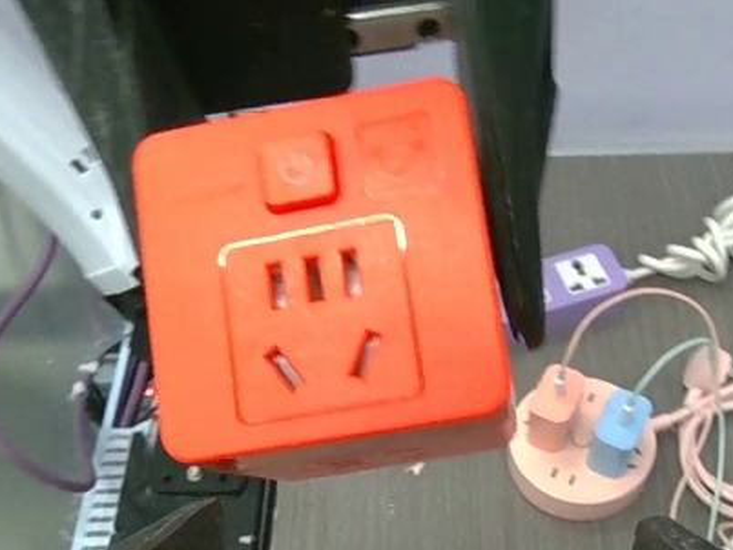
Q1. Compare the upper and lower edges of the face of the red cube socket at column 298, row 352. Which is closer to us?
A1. the lower edge

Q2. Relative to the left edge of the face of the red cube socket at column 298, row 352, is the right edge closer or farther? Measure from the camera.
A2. closer

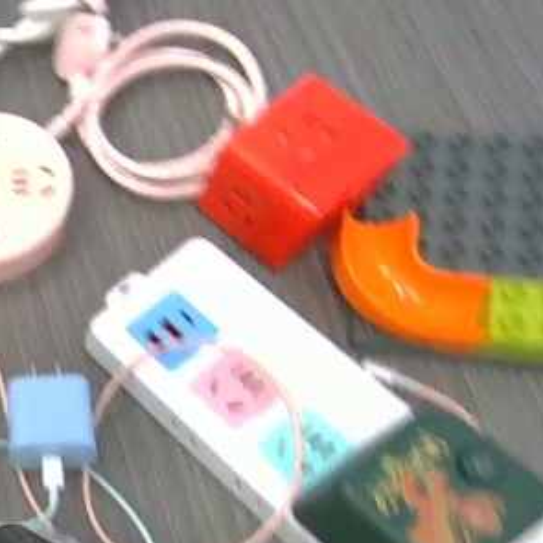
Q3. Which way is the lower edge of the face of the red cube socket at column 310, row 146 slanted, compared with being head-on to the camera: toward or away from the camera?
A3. toward the camera

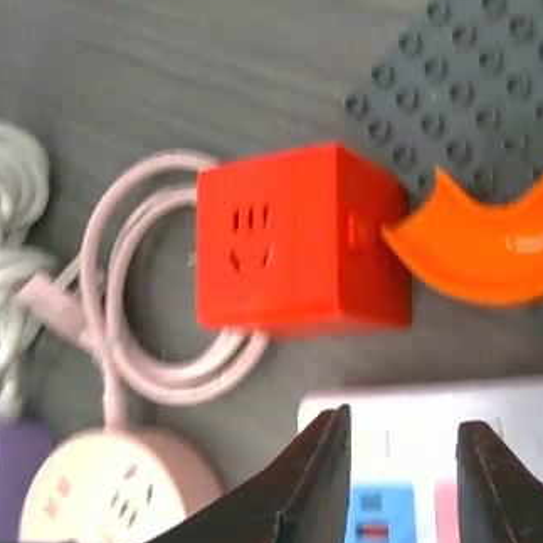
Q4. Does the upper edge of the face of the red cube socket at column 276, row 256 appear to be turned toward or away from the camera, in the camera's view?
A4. away from the camera

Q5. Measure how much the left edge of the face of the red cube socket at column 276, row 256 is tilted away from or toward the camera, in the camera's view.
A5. 35° away from the camera

